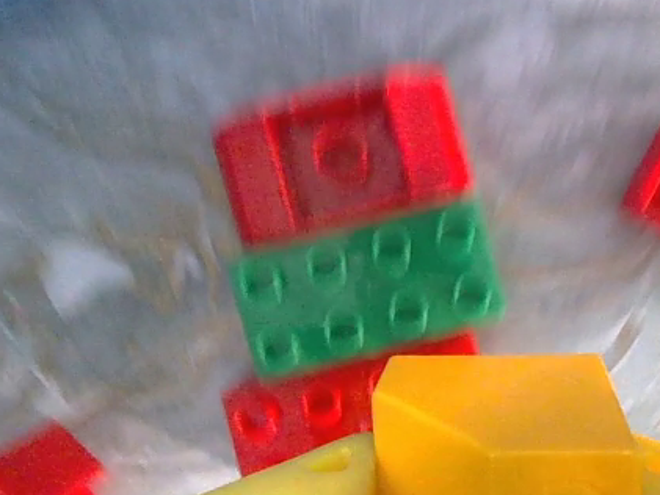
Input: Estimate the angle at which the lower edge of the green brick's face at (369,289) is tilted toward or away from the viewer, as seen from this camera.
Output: 6° away.
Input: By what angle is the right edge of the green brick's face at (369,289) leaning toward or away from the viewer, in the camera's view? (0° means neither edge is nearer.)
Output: 4° toward.
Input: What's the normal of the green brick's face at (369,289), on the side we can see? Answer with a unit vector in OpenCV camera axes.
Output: (-0.14, 0.04, -0.99)
